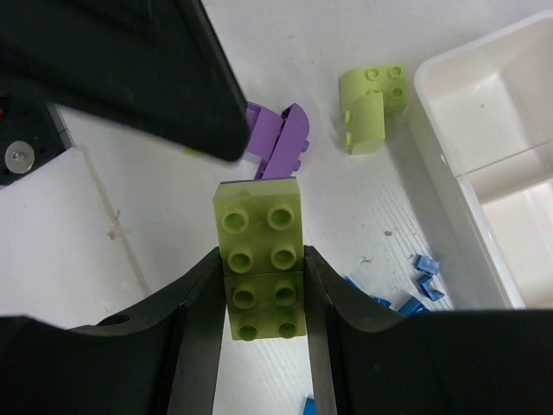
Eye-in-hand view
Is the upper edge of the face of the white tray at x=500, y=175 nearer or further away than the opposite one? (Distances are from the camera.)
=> Further away.
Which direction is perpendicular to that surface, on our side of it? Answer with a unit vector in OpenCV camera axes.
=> (-0.16, -0.07, -0.98)
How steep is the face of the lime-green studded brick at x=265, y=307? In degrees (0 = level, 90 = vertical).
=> 21 degrees.
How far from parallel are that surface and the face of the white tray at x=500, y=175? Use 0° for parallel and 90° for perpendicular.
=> 22 degrees.
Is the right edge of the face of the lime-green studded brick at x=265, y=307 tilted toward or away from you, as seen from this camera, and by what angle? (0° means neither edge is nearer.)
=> 1 degree toward.
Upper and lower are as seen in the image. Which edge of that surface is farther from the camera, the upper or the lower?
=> Lower.
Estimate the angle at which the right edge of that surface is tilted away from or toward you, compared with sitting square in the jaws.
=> 1 degree away.
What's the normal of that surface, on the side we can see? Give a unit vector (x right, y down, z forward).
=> (0.01, 0.28, -0.96)
